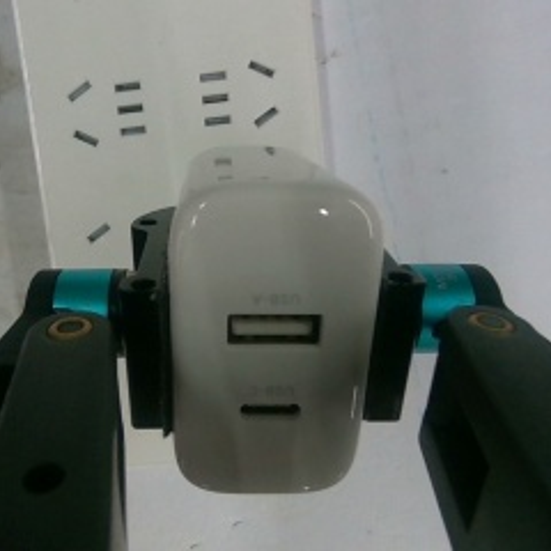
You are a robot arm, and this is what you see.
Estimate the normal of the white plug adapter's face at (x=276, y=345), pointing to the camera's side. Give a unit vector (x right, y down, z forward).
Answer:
(0.10, 0.31, -0.94)
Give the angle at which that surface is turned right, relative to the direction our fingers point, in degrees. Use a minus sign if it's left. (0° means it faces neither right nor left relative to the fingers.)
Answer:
-1
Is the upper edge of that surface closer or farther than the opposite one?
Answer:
closer
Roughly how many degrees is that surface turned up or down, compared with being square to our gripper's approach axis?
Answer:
0 deg
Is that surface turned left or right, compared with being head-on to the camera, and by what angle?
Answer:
7 deg right
